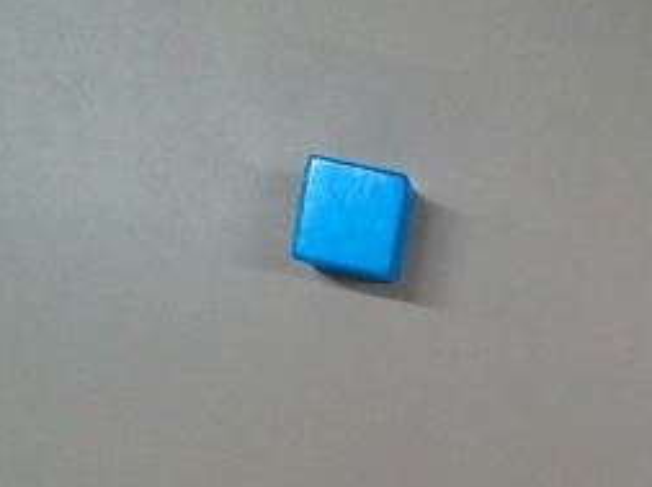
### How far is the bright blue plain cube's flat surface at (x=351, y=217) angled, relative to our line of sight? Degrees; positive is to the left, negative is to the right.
5

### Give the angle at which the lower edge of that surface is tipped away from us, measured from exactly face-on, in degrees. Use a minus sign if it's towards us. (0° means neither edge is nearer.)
-2

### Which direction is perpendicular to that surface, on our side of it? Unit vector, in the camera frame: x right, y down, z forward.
[-0.10, -0.01, -0.99]

